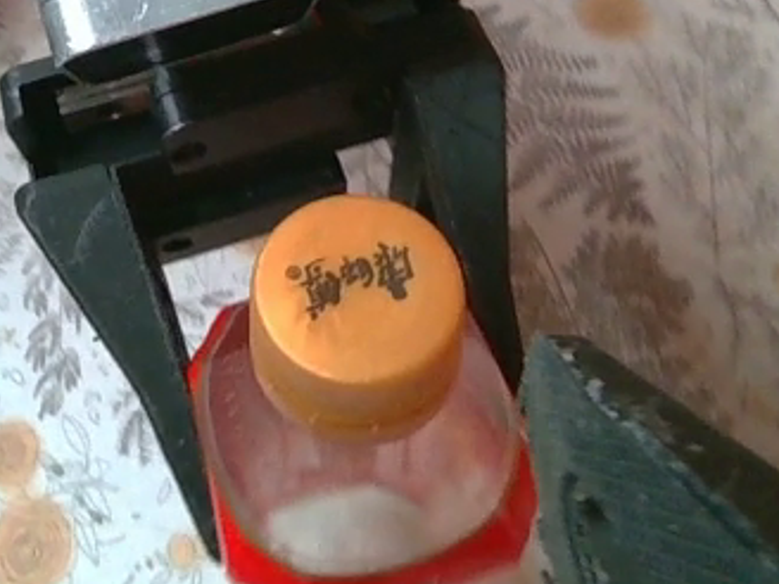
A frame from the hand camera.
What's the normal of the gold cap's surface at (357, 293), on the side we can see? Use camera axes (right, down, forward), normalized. (0.04, -0.32, -0.95)
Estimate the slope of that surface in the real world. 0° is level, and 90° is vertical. 6°
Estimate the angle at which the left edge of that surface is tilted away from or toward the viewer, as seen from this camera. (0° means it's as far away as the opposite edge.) 0°
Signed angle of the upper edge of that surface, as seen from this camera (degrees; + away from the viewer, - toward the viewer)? 19
